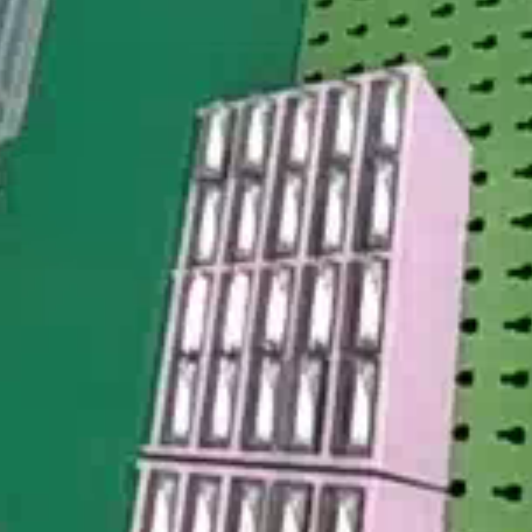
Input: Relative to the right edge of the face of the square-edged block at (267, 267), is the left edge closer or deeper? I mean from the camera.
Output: deeper
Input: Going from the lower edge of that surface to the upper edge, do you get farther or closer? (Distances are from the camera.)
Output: farther
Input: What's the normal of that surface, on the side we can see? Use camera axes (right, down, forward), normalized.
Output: [-0.52, -0.35, -0.78]
